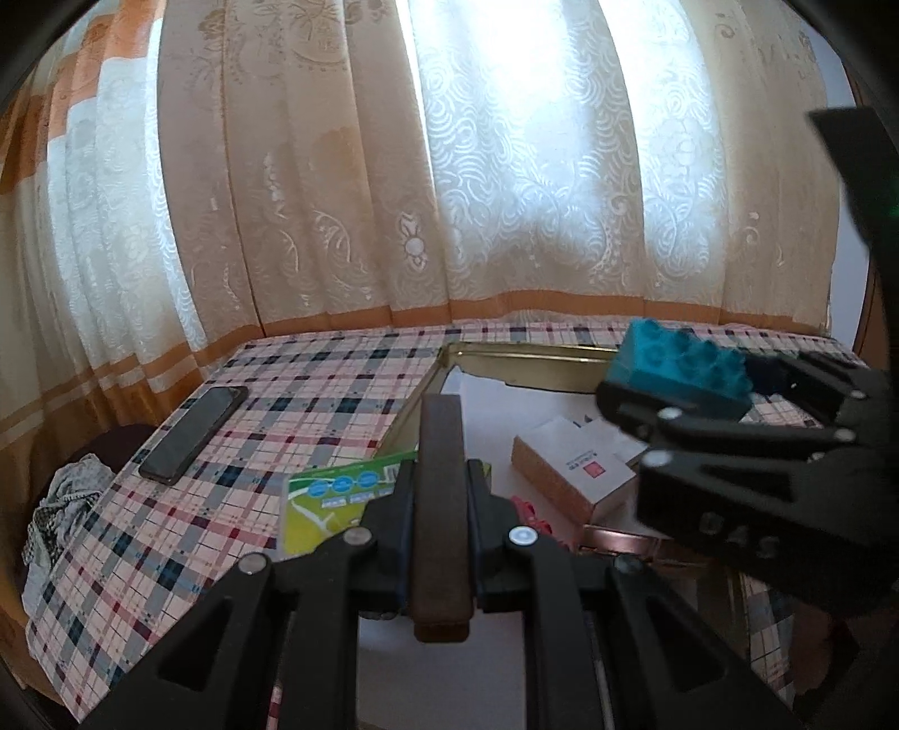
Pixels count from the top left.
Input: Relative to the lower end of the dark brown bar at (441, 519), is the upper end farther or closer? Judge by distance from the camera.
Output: Farther
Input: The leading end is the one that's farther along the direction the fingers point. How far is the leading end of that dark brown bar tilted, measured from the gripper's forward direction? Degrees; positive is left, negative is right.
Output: 0
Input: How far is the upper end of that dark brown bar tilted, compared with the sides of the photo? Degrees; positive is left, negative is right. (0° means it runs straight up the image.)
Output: 0
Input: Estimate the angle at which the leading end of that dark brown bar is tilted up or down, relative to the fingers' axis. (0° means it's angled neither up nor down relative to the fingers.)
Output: 21 degrees up
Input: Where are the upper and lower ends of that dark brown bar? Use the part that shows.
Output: (441, 394) and (442, 642)
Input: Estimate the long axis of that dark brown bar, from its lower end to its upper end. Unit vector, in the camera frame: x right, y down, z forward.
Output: [-0.02, -0.55, 0.84]
